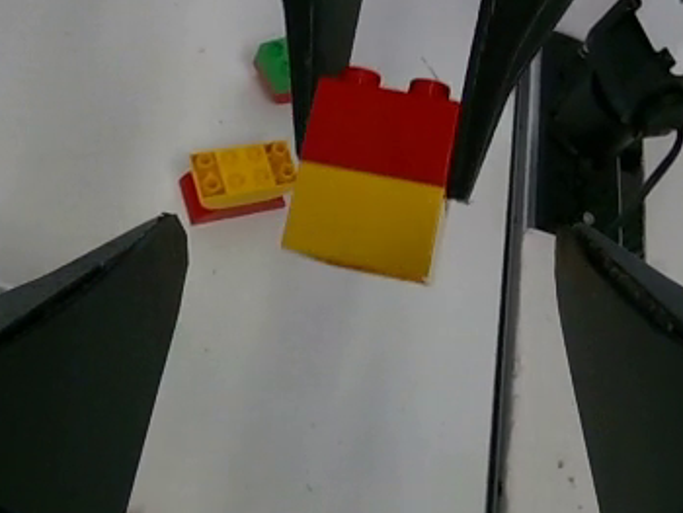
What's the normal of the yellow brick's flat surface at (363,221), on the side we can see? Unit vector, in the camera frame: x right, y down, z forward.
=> [-0.13, -0.06, -0.99]
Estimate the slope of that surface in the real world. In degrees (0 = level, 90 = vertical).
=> 32°
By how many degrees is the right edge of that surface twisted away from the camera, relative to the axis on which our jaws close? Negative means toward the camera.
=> -3
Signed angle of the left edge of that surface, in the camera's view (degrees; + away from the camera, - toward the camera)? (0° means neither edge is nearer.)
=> 6
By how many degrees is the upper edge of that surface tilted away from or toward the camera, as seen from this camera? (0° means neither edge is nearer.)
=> 6° away
